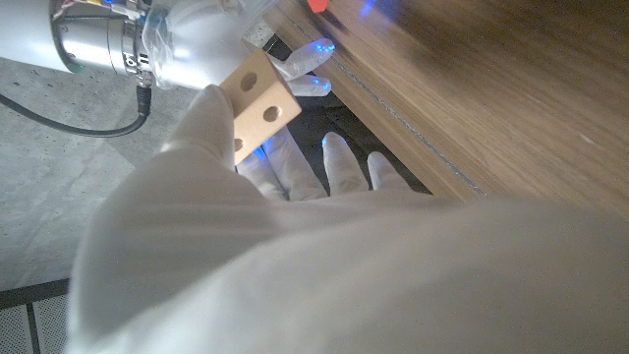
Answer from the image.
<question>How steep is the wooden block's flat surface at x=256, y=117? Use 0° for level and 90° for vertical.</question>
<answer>81°</answer>
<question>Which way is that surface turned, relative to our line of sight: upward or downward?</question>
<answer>Down</answer>
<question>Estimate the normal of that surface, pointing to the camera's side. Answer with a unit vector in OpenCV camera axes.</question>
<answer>[0.29, 0.68, -0.67]</answer>
